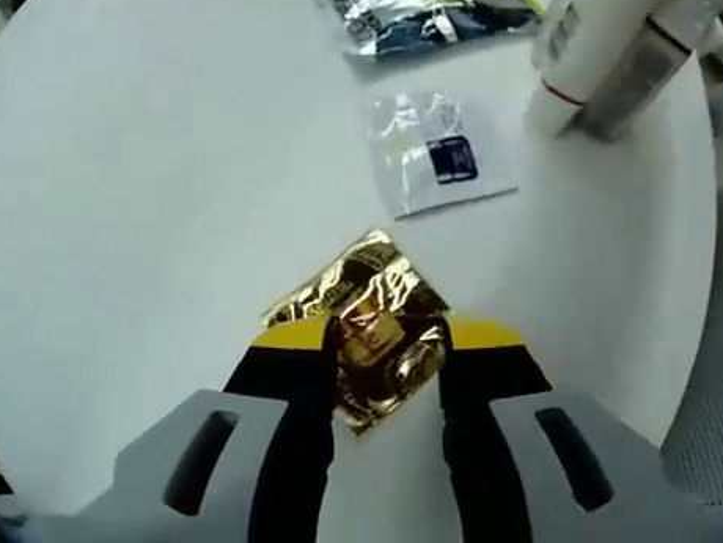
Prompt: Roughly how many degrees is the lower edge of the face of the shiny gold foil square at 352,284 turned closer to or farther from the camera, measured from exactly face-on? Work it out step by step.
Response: Normal (right, down, forward): x=-0.04, y=-0.14, z=-0.99
Result: 6 deg closer

